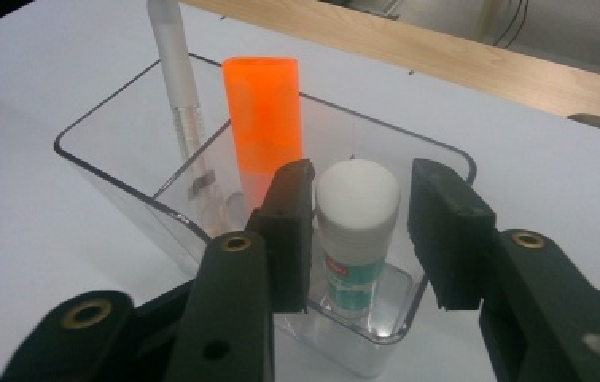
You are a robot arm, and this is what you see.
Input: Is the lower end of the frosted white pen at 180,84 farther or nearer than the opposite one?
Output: farther
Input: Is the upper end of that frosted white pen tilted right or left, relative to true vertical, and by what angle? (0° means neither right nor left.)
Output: 14 deg right
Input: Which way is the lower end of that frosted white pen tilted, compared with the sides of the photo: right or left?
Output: right
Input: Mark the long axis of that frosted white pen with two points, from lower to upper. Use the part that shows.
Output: 196,158 and 161,0
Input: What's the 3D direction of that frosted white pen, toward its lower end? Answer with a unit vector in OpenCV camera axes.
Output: [0.07, 0.89, 0.45]
